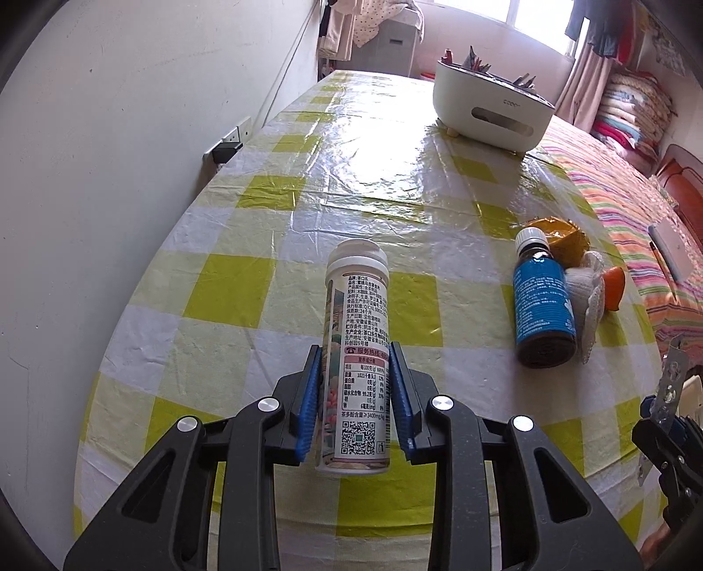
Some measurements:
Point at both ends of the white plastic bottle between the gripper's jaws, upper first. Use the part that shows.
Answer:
x=357, y=239 and x=353, y=474
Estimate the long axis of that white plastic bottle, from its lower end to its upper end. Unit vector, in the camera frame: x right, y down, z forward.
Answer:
[0.02, -0.82, 0.57]
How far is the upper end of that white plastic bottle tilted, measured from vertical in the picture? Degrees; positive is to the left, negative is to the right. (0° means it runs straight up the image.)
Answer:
-1
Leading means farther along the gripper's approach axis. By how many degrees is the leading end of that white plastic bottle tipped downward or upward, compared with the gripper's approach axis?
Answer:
up by 41°
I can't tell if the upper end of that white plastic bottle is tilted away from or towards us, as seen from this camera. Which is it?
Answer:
away
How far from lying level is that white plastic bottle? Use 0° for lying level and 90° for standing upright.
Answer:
1°
